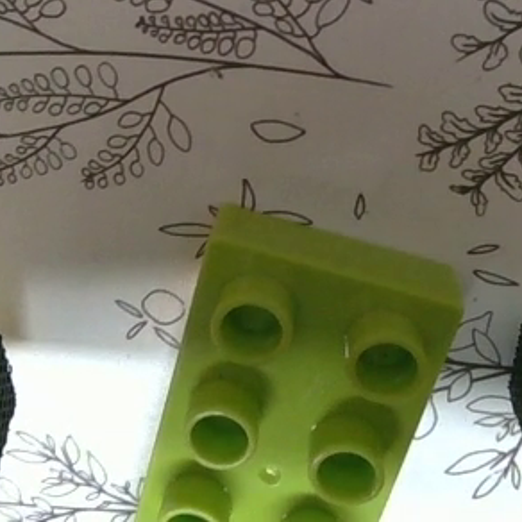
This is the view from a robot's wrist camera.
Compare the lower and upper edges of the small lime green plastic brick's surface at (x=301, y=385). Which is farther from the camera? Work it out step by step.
Normal (right, down, forward): x=-0.11, y=0.48, z=-0.87
Result: Lower.
